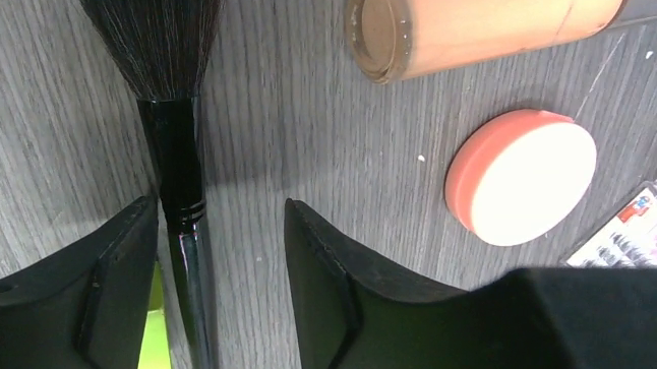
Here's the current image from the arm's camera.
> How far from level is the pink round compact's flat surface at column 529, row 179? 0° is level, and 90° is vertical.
1 degree
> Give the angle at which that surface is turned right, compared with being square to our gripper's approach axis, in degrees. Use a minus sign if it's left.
13
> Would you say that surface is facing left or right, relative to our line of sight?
right
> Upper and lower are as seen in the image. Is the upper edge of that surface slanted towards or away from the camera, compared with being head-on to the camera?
towards the camera
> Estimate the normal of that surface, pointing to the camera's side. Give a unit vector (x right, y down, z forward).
(0.40, 0.48, -0.78)
